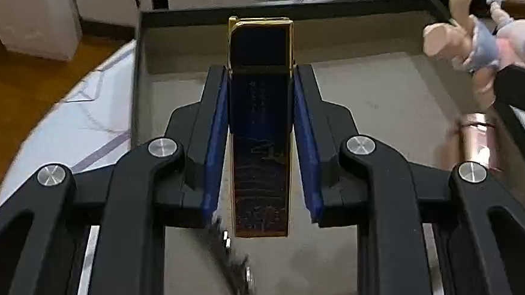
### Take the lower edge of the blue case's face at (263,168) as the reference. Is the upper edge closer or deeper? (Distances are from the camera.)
closer

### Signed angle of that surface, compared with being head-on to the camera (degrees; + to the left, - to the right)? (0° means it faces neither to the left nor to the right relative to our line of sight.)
-4

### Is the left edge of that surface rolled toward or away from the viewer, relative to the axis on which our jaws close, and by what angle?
2 degrees toward

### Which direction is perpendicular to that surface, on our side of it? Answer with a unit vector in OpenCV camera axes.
(0.06, 0.44, -0.90)

